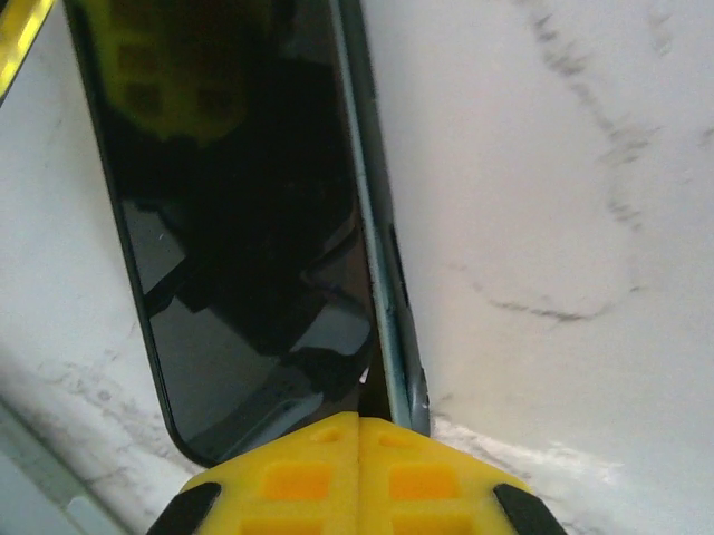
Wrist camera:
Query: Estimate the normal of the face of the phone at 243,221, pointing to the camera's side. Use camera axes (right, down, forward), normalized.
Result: (-0.31, 0.22, -0.92)
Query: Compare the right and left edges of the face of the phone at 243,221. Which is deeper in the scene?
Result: Left.
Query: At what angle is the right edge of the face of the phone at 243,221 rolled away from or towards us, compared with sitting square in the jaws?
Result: 17° towards.
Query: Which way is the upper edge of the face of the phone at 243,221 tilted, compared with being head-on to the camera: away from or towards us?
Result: Towards.
